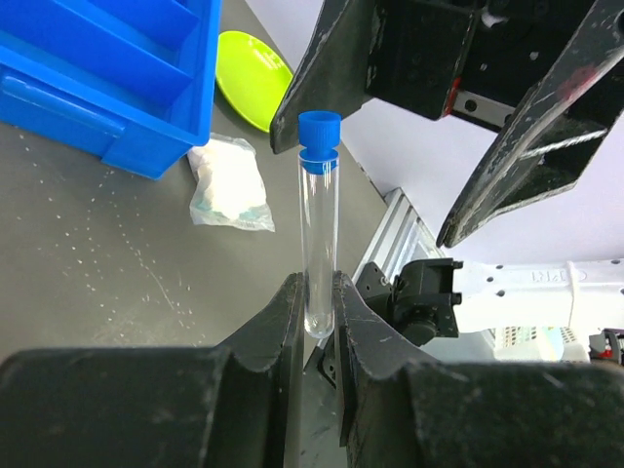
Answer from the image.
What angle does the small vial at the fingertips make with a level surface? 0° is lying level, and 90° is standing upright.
36 deg

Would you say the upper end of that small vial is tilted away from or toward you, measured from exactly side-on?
toward me

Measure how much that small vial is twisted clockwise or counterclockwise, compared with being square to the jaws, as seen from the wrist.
0 deg

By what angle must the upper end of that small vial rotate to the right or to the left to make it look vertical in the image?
0 deg

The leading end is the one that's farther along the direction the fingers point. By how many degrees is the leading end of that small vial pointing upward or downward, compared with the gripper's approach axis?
upward by 74 deg

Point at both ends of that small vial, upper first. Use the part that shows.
x=319, y=111 and x=320, y=338

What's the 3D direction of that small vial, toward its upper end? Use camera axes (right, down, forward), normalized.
(-0.02, -0.84, -0.55)

